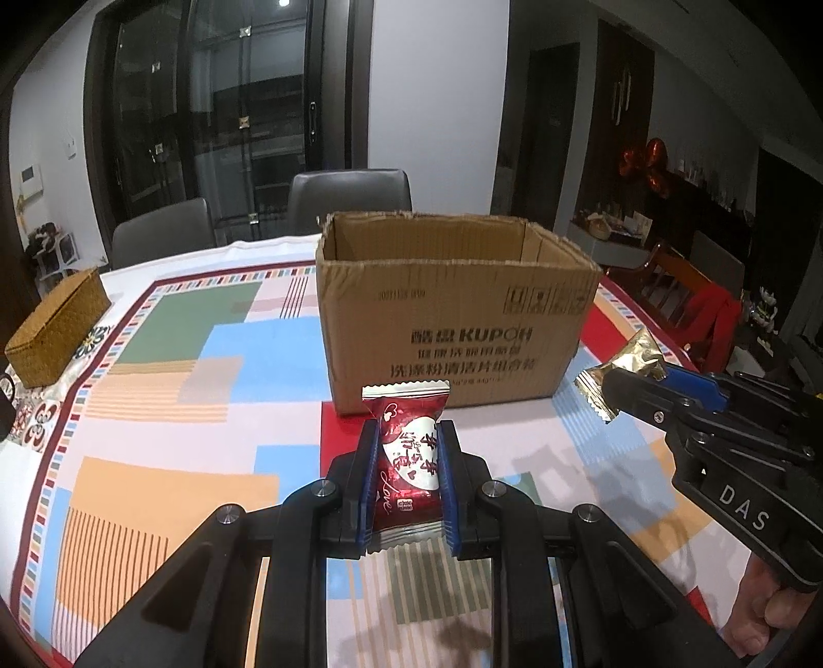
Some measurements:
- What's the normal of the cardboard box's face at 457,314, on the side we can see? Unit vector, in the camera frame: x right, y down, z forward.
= [0.13, 0.58, -0.80]
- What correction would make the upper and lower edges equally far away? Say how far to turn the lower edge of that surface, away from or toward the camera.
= Turn it toward the camera by 34°.
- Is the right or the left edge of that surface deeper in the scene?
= Right.
